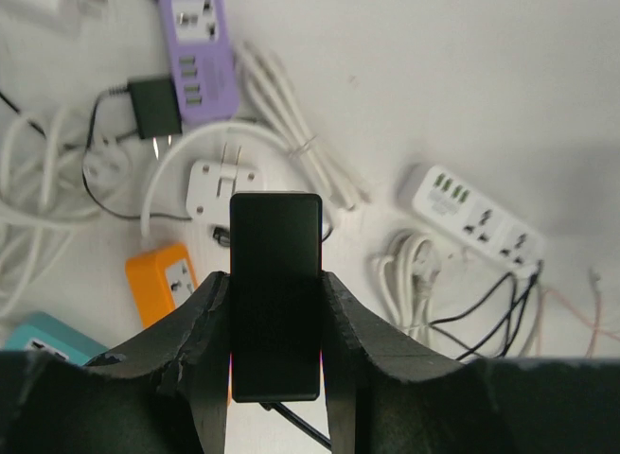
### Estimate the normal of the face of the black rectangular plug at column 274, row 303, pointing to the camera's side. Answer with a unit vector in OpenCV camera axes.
x=0.08, y=0.08, z=-0.99

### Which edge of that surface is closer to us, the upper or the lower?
The upper edge.

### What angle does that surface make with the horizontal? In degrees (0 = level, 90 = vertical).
12 degrees.

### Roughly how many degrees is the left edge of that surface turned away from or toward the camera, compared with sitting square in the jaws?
Toward the camera by 2 degrees.

